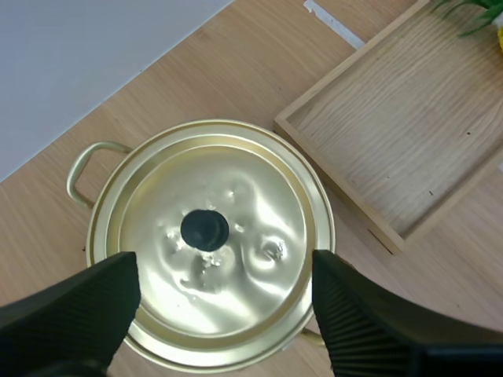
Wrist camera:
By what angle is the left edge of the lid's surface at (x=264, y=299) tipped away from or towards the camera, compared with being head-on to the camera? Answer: 3 deg away from the camera
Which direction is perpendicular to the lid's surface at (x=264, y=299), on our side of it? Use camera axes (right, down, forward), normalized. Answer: [-0.09, -0.24, -0.97]
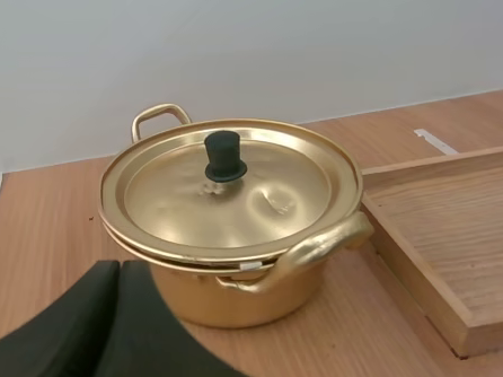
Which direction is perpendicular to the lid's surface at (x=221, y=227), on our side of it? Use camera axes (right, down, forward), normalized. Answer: [-0.03, -0.84, -0.54]
